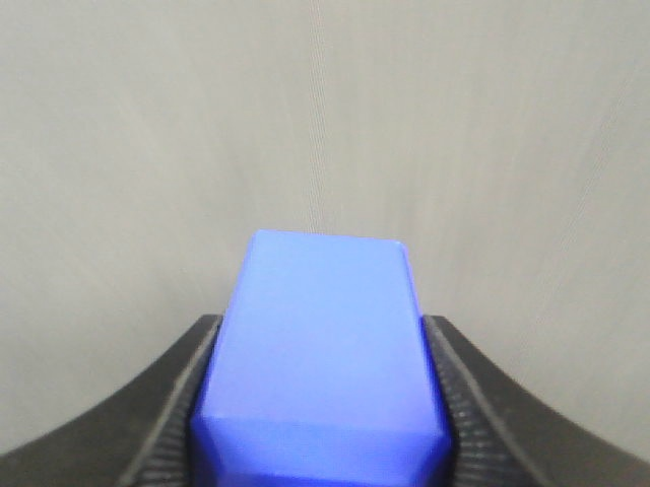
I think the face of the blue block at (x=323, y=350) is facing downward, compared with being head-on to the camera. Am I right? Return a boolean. False
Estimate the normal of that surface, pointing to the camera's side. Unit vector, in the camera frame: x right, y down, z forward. (0.04, -0.91, -0.41)
